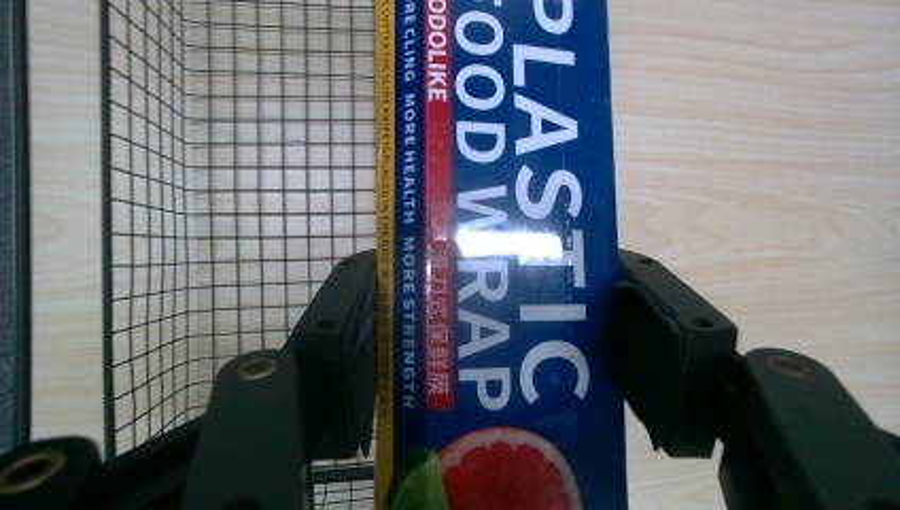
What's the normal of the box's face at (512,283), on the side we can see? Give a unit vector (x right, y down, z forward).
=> [0.22, -0.13, -0.97]
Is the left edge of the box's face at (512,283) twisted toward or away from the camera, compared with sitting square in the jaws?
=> toward
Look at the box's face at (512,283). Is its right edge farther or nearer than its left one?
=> farther
